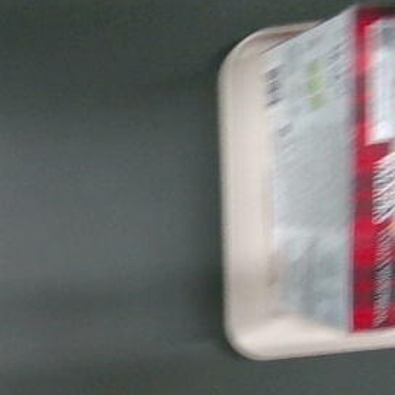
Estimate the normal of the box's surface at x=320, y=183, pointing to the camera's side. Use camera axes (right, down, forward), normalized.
(-0.95, 0.11, -0.30)
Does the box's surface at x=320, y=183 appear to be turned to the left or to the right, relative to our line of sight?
left
